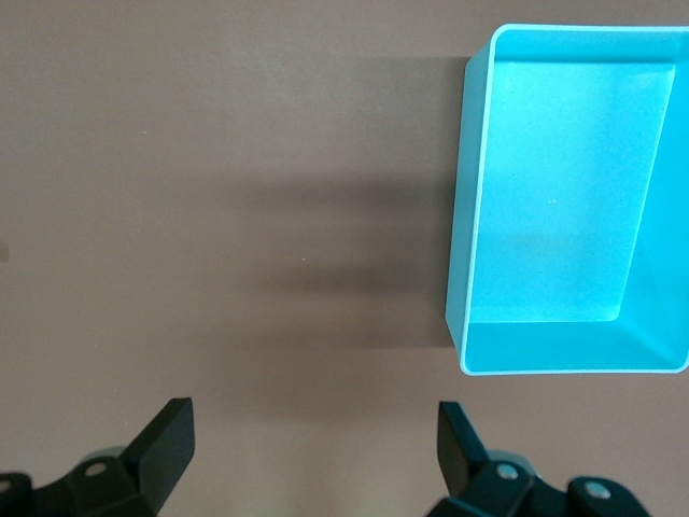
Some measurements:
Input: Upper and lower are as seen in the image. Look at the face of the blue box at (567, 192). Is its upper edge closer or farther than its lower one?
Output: Closer.
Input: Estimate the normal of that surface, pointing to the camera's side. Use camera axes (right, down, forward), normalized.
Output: (0.02, 0.28, -0.96)
